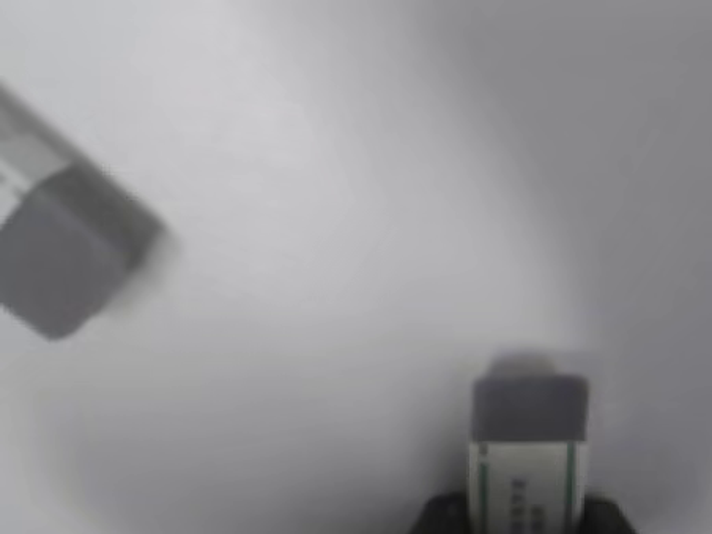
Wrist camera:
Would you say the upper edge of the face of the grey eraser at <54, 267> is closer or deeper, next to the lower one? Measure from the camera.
Closer.
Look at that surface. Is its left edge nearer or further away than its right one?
Further away.
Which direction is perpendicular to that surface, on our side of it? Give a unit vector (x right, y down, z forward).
x=-0.09, y=0.21, z=-0.97
